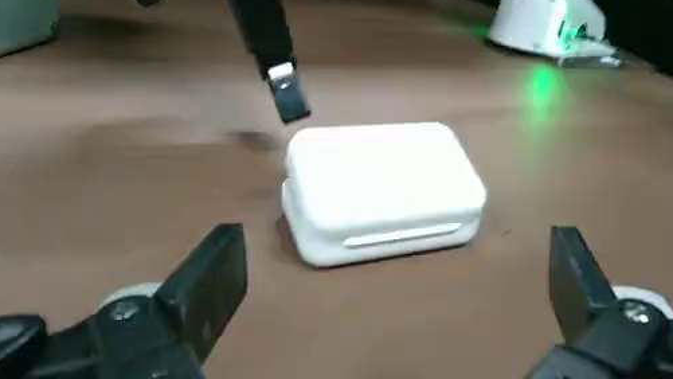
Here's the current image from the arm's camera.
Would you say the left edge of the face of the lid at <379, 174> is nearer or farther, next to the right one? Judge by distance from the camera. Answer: nearer
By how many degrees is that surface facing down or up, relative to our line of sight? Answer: 43° up
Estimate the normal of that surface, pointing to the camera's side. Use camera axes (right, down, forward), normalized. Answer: [0.12, -0.65, -0.75]
